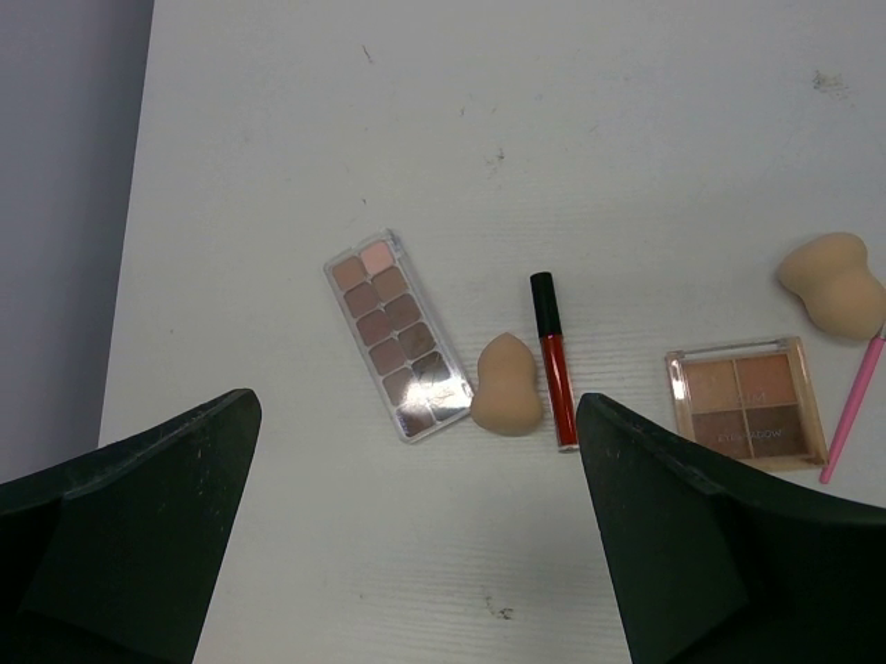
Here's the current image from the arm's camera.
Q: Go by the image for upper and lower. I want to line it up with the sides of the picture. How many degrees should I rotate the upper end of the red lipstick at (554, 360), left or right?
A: Turn it right by 9 degrees.
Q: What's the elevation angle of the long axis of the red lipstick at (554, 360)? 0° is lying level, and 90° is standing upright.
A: 2 degrees.
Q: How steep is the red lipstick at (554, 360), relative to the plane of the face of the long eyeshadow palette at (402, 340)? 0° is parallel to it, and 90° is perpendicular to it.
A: 2 degrees.
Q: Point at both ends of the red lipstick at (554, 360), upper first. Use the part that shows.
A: (540, 272) and (569, 450)
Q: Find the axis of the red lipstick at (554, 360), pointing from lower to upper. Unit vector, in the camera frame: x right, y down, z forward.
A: (-0.12, -0.97, 0.21)
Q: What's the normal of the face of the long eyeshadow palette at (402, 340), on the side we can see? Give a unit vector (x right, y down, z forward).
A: (-0.23, -0.21, -0.95)
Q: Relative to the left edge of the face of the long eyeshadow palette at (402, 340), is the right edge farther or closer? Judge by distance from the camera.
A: Closer.
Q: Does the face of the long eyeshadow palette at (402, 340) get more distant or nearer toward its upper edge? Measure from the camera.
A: More distant.
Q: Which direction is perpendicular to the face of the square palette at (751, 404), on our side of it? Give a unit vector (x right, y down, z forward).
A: (-0.23, -0.21, -0.95)
